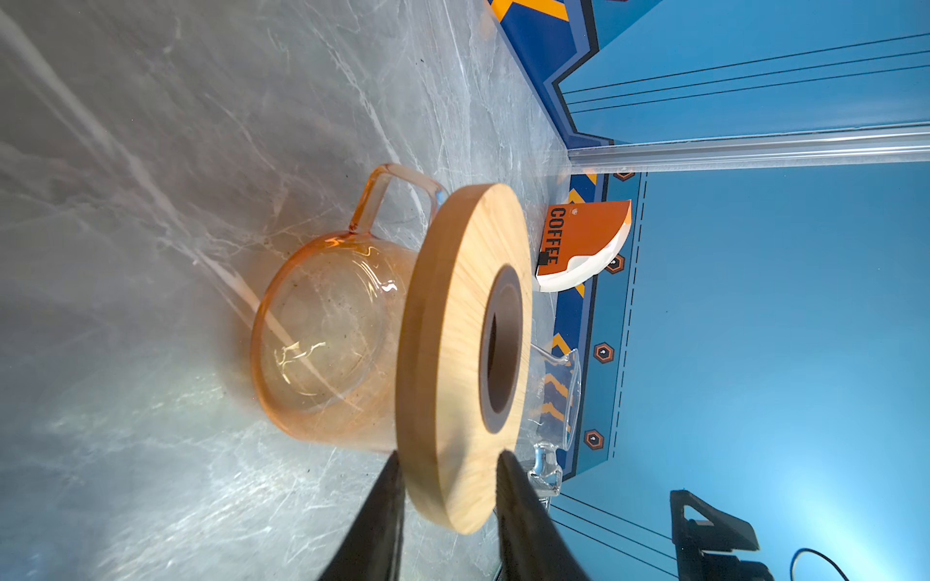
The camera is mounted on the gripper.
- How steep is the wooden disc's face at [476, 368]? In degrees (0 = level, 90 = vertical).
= 5°.
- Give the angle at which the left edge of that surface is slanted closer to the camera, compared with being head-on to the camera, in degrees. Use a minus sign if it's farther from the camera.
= 69
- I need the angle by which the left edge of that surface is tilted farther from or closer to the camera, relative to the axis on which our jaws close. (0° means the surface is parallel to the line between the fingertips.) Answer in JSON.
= {"direction": "closer", "degrees": 63}
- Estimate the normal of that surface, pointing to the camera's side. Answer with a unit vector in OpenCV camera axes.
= (0.91, 0.05, -0.40)
